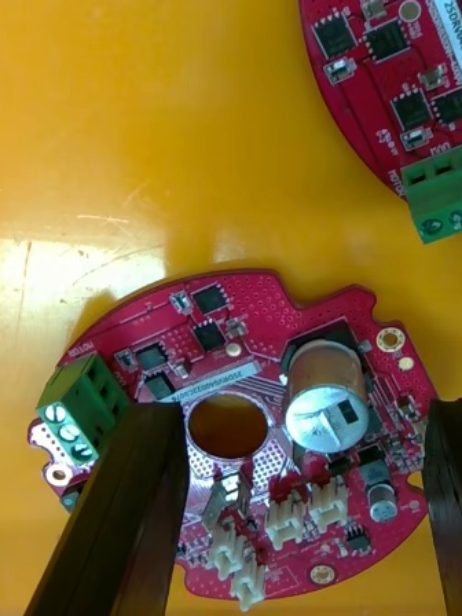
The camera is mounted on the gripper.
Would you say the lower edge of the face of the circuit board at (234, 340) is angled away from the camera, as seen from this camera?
yes
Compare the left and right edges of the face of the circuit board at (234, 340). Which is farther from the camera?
left
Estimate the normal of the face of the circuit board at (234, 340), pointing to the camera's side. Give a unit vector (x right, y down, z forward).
(-0.13, 0.50, -0.86)
